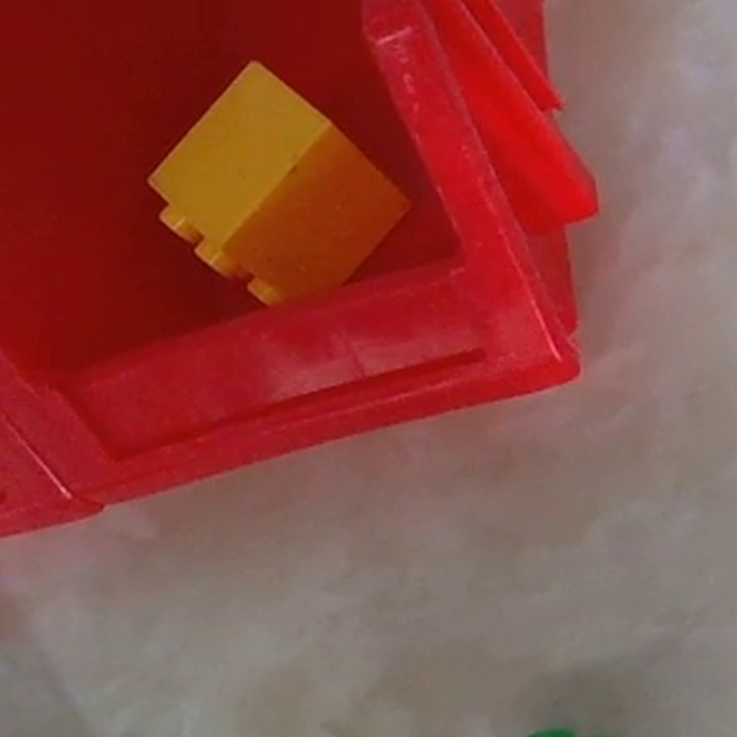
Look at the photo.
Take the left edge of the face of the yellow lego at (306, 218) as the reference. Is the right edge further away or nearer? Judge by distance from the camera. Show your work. Normal (right, down, forward): [0.49, 0.50, -0.71]
Result: further away
